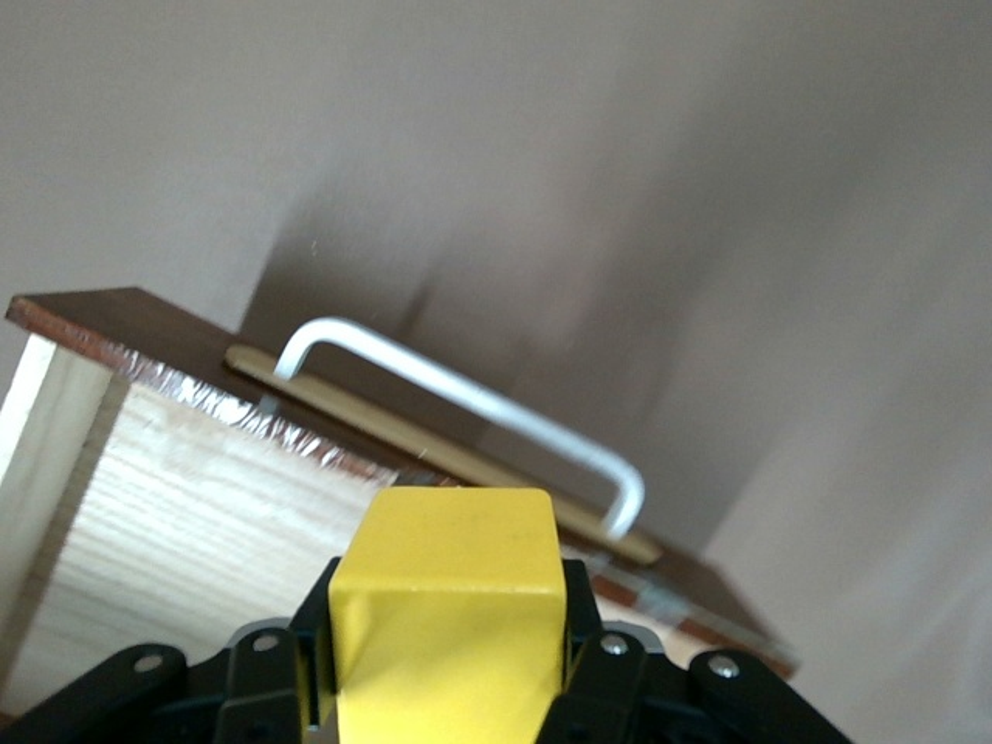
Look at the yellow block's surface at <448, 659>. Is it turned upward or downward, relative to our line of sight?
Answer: Down
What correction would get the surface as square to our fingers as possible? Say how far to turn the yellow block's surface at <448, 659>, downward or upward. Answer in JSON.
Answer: {"turn": "up", "degrees": 7}
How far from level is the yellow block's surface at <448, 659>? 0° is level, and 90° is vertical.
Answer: 3°
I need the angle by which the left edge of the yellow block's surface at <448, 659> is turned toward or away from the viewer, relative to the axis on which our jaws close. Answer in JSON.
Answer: {"direction": "away", "degrees": 2}
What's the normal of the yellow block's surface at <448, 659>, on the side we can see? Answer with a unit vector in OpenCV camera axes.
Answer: (-0.03, 0.23, -0.97)
